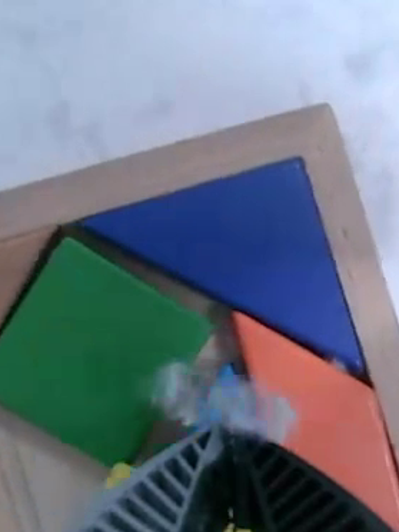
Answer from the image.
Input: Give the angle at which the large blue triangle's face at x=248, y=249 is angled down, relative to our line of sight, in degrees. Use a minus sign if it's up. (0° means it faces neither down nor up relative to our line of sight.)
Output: -5
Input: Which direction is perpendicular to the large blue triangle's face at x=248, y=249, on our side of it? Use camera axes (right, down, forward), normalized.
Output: x=0.02, y=-0.07, z=-1.00
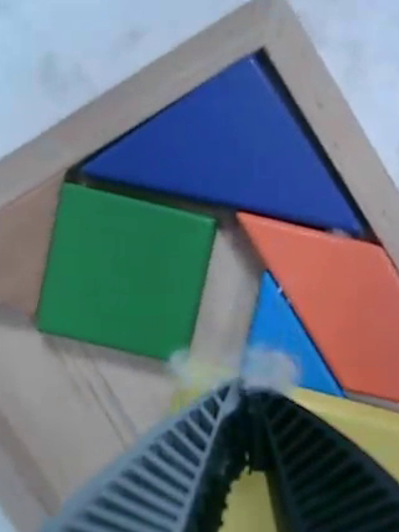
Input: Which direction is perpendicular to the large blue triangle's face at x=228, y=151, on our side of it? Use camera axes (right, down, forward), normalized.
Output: x=-0.13, y=0.10, z=-0.99
